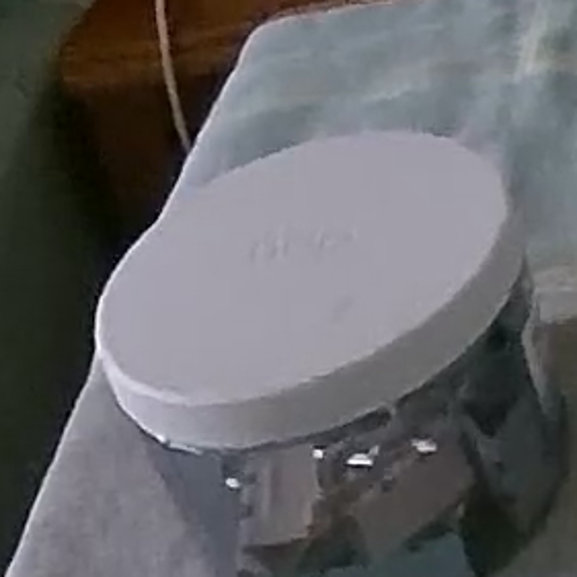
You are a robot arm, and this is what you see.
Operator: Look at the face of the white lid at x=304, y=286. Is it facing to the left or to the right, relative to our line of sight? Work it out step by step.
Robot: Normal (right, down, forward): [-0.30, -0.78, -0.54]
Result: left
